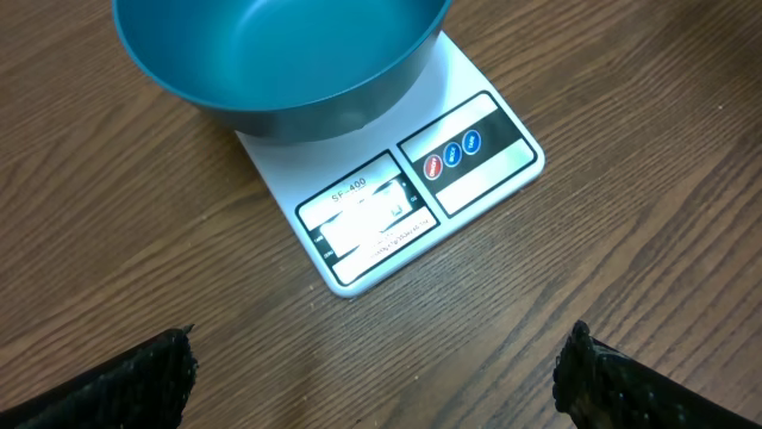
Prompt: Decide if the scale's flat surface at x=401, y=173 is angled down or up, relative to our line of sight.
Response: Up

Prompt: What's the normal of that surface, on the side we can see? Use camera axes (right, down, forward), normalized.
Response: (-0.03, -0.23, -0.97)

